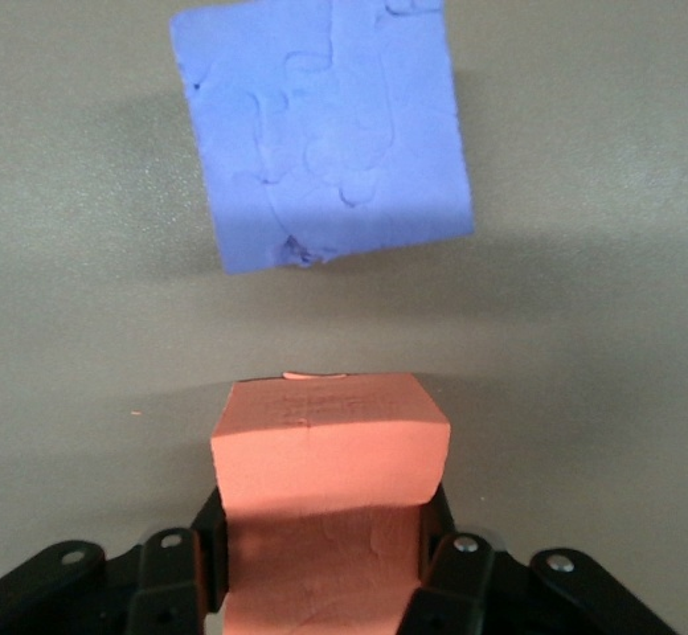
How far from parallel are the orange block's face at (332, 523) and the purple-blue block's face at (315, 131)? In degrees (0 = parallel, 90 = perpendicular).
3 degrees
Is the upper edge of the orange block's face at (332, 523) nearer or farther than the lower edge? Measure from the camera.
nearer
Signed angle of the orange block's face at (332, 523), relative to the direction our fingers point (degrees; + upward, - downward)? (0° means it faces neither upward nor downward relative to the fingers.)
-5
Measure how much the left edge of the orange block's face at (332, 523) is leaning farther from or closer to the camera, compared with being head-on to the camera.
6 degrees closer
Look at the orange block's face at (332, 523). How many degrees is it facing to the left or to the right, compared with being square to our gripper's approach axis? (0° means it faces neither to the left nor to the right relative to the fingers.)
8 degrees right
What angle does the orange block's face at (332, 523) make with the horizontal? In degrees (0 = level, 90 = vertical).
3 degrees
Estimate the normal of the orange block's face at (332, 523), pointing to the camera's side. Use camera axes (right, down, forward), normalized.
(0.11, 0.15, -0.98)
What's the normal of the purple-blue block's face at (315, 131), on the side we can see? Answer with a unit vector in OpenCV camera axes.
(0.05, 0.16, -0.99)
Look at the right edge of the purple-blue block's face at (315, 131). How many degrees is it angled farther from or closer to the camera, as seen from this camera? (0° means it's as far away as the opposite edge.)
0 degrees
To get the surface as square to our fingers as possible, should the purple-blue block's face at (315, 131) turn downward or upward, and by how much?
turn it 5 degrees up
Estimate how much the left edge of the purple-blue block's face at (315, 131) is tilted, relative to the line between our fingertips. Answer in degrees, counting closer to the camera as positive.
5
